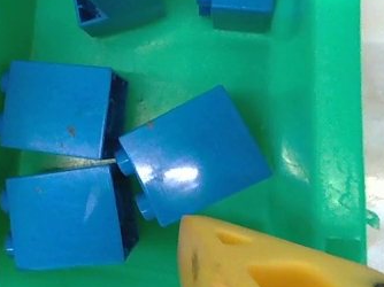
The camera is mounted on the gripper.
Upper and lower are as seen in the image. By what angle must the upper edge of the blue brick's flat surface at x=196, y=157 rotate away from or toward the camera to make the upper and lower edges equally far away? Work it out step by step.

Normal (right, down, forward): [-0.04, 0.03, -1.00]
Result: Turn it 3° away from the camera

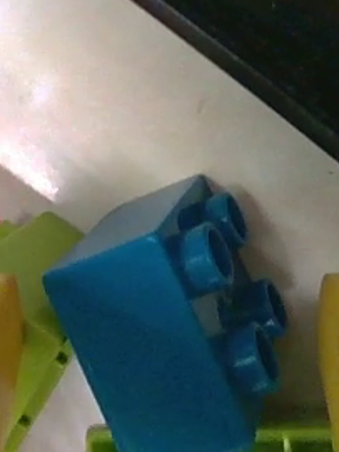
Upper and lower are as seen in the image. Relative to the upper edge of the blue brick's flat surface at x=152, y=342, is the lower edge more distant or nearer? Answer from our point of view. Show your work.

Normal (right, down, forward): [-0.22, 0.27, -0.94]
Result: More distant

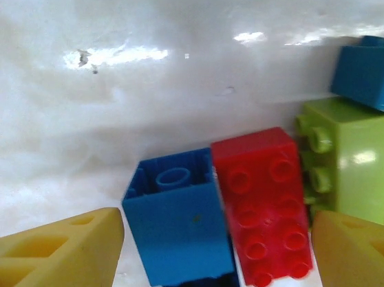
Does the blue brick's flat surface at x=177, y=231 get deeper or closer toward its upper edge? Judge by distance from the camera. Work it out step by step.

Normal (right, down, forward): [0.00, 0.35, -0.94]
Result: Closer

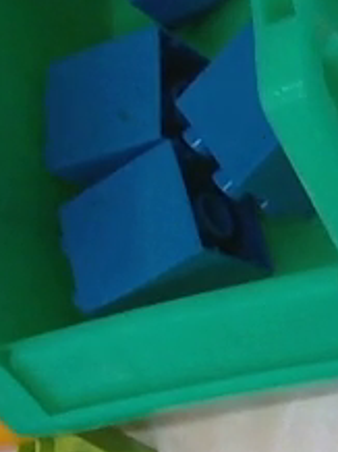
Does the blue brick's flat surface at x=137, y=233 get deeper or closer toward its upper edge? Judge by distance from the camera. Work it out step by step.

Normal (right, down, forward): [-0.65, -0.23, -0.73]
Result: Deeper

